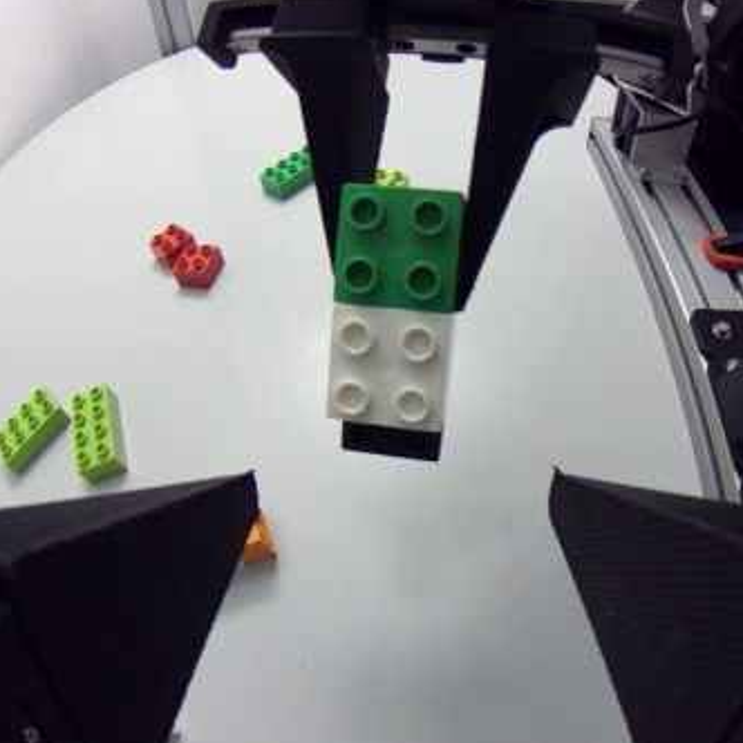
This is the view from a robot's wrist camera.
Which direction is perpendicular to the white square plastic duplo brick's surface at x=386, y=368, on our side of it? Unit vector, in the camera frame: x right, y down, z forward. (-0.14, 0.16, -0.98)
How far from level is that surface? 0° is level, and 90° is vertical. 43 degrees
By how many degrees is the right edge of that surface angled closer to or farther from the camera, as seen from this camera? Closer by 7 degrees
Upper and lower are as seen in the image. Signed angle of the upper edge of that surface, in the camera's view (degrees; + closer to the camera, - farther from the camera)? 9
